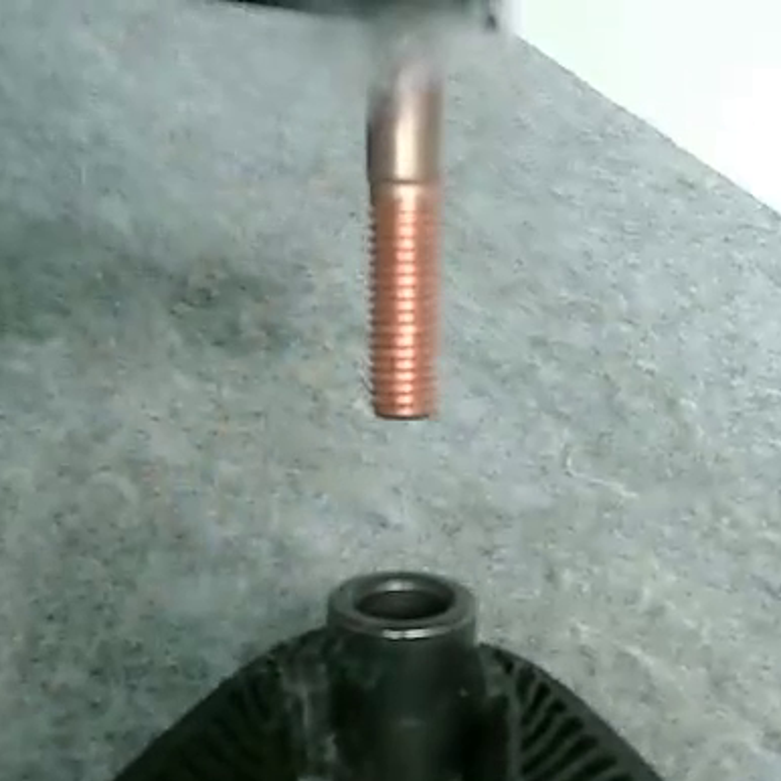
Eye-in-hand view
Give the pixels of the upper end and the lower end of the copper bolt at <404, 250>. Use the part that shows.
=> <404, 65> and <403, 417>
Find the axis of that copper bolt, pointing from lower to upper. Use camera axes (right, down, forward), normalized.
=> x=0.00, y=-0.98, z=-0.21
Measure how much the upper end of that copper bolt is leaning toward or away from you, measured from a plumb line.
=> 25 deg away
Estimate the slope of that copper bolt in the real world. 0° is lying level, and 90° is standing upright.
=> 60 deg
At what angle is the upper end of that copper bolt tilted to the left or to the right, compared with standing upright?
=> 20 deg left
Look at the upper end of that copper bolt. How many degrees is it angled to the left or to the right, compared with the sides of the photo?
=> 0 deg
